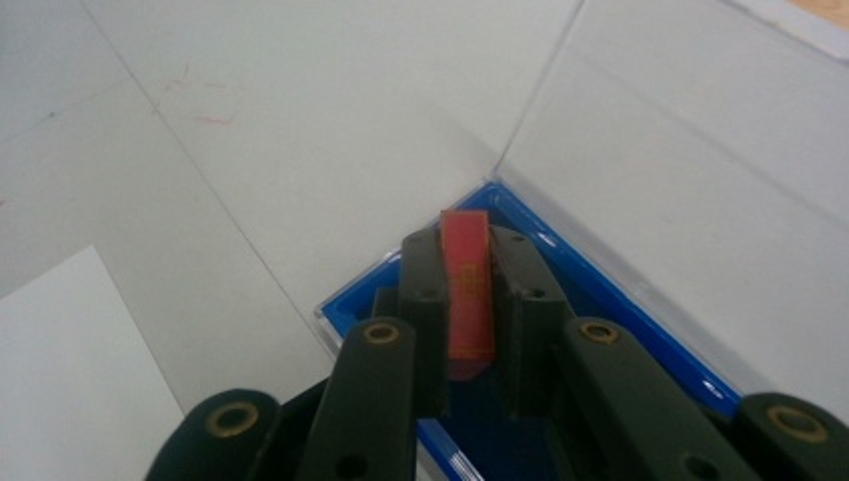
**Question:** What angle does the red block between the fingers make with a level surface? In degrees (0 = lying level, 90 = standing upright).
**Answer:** 3°.

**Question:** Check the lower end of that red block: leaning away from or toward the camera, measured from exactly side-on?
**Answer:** Toward.

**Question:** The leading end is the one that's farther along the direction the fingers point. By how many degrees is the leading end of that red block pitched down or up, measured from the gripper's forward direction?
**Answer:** Up by 42°.

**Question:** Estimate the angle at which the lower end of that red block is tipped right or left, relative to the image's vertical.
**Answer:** Right by 3°.

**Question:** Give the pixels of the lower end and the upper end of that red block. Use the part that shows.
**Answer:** (475,379) and (464,210)

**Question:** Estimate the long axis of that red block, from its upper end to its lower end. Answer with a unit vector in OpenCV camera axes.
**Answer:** x=0.01, y=0.87, z=-0.50

